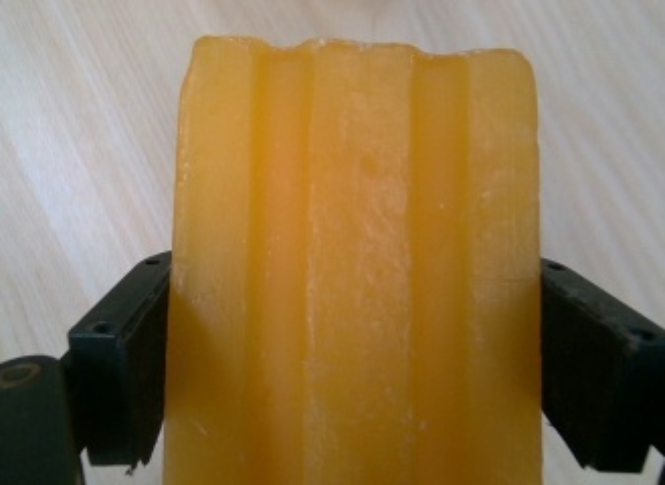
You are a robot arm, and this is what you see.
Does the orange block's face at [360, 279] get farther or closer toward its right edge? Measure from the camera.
Farther.
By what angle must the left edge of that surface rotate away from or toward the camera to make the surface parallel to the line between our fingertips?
0 deg.
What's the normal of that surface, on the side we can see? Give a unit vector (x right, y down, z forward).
x=0.08, y=-0.07, z=-0.99
